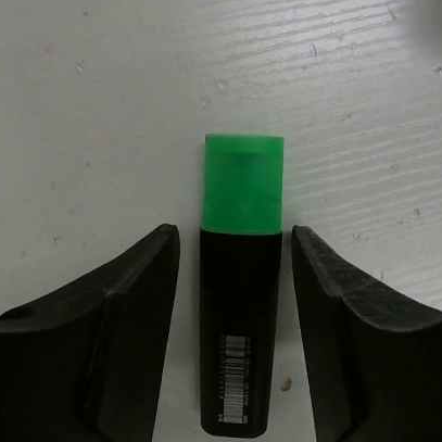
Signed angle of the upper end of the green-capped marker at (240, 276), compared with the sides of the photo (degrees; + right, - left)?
3

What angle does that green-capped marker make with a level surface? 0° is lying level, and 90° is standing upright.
2°

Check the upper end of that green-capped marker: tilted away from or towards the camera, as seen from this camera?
Towards

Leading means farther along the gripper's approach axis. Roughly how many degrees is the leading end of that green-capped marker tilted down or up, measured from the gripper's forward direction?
44° up

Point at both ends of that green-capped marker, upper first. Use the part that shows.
(247, 135) and (233, 436)

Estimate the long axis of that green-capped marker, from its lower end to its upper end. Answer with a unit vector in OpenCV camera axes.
x=0.04, y=-0.98, z=-0.17

